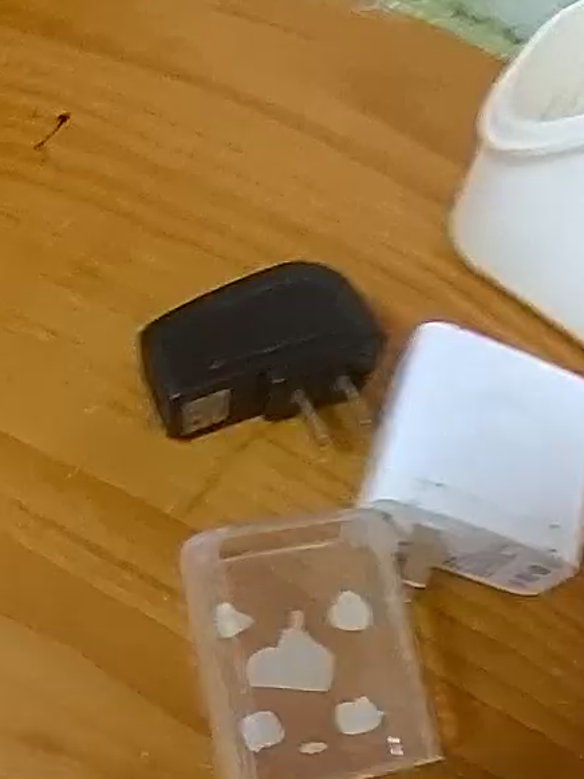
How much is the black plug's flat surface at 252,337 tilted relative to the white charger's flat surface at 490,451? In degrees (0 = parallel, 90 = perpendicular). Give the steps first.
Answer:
Normal (right, down, forward): x=0.12, y=-0.52, z=-0.85
Other normal: x=0.14, y=-0.51, z=-0.85
Result: 2°
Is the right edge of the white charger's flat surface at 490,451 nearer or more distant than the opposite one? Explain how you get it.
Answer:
Normal (right, down, forward): x=0.14, y=-0.51, z=-0.85
Result: More distant
